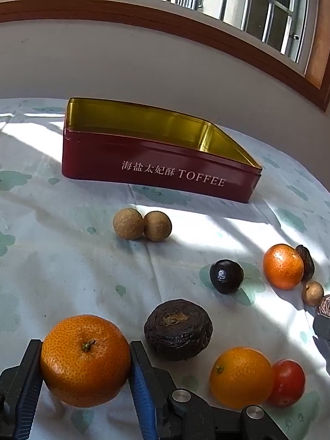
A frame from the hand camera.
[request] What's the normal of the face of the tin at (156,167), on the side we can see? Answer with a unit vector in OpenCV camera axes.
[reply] [0.24, 0.59, -0.77]
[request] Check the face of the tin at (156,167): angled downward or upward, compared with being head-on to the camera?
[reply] down
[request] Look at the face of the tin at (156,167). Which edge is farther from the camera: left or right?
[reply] right
